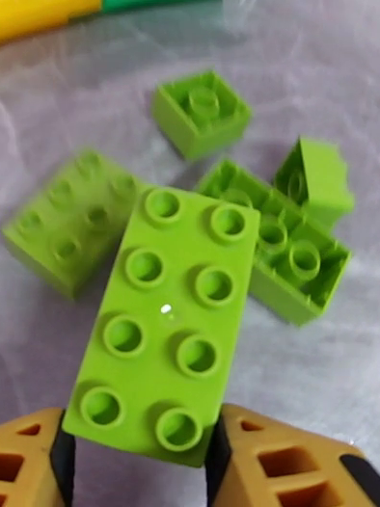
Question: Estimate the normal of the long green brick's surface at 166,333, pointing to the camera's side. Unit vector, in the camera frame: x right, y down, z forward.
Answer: (0.07, -0.36, -0.93)

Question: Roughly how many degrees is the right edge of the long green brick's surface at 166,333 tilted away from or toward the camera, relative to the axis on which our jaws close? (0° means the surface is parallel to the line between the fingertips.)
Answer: Toward by 3°.

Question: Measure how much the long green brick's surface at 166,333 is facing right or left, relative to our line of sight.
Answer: Right by 1°.

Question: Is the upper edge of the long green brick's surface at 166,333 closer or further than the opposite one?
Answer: Further.

